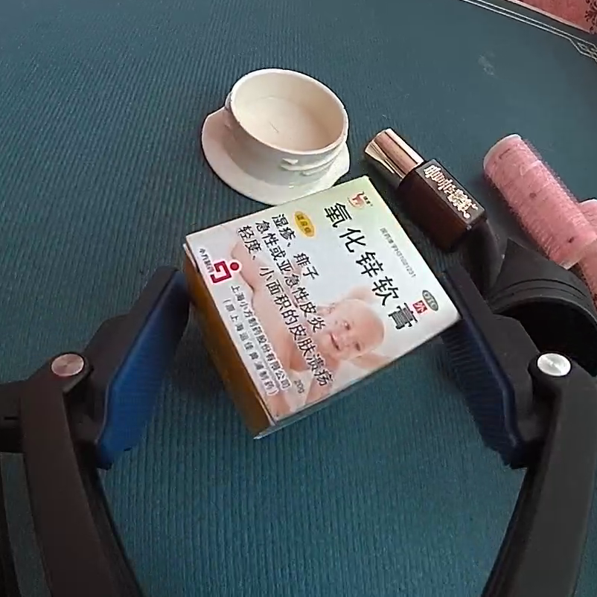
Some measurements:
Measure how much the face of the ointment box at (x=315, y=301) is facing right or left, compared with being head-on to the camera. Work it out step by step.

Normal (right, down, forward): x=0.20, y=-0.30, z=-0.93
Result: 14° right

